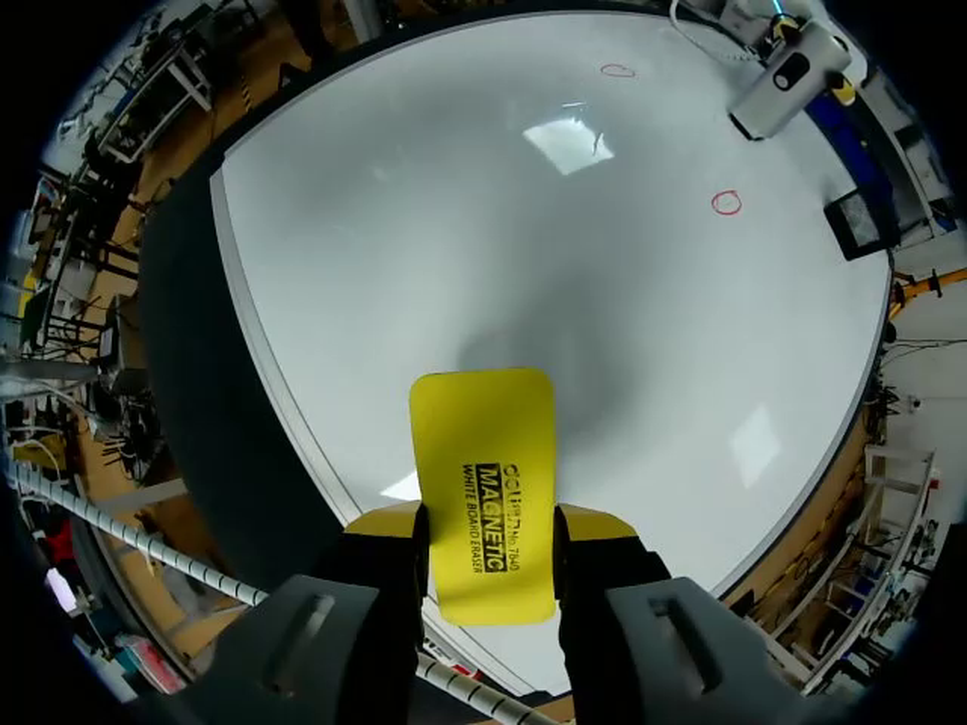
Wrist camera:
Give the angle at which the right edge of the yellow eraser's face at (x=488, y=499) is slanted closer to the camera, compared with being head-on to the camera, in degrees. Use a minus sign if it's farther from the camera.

3

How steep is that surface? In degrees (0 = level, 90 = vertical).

4°

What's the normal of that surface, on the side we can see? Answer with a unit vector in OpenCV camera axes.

[-0.07, -0.02, -1.00]

